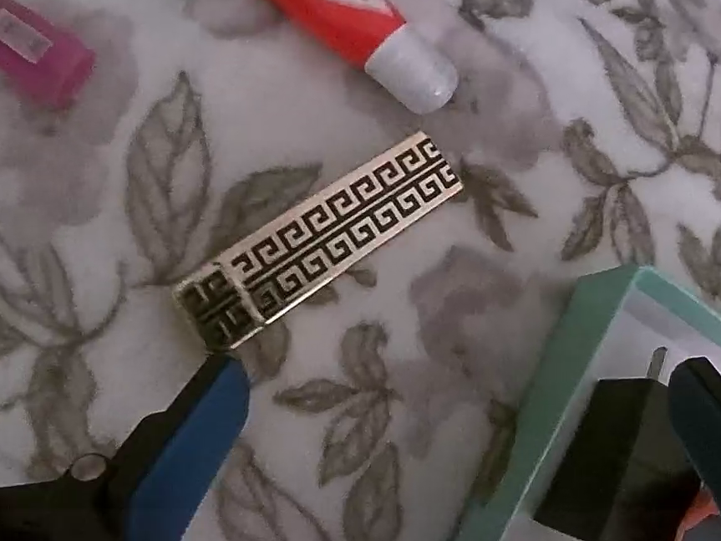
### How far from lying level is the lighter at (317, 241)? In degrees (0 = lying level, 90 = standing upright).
0 degrees

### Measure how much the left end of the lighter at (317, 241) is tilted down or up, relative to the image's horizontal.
35 degrees down

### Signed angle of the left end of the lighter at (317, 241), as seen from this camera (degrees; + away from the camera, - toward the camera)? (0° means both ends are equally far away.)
-13

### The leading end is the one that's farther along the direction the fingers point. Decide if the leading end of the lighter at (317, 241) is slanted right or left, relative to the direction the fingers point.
right

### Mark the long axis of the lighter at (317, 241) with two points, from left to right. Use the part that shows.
(192, 330) and (445, 154)

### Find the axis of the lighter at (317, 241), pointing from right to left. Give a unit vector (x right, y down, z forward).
x=-0.78, y=0.57, z=-0.24

